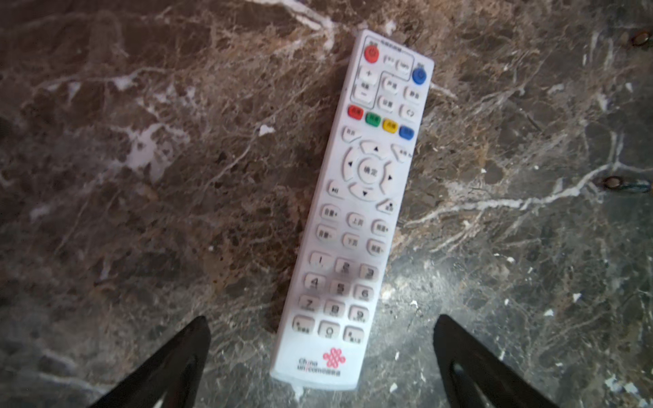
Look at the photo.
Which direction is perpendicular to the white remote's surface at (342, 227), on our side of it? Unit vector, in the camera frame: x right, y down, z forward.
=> [0.24, 0.03, -0.97]
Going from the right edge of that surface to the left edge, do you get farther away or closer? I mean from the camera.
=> closer
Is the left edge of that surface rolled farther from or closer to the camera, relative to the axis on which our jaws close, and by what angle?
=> 11° closer to the camera
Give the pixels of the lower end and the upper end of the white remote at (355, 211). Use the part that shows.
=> (314, 394) and (394, 33)
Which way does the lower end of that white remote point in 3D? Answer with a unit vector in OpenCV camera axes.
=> [-0.23, 0.97, -0.02]
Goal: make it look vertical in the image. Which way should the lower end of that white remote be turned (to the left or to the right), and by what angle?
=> turn it 12° to the right
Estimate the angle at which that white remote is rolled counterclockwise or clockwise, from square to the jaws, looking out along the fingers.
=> 16° clockwise
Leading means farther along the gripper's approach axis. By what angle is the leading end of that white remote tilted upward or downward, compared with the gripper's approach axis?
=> 61° upward
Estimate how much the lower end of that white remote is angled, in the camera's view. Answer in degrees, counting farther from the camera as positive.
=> -2
